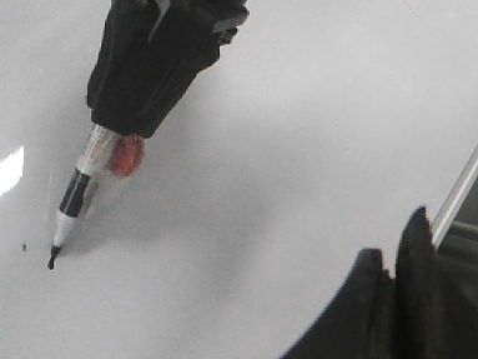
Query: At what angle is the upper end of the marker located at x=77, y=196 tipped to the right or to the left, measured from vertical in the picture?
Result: 23 degrees right
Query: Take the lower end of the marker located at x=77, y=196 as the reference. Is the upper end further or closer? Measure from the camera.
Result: Closer
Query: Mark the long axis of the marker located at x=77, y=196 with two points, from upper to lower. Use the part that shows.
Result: x=106, y=128 and x=45, y=268
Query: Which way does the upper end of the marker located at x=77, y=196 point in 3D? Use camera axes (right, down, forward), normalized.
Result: [0.40, -0.80, -0.45]
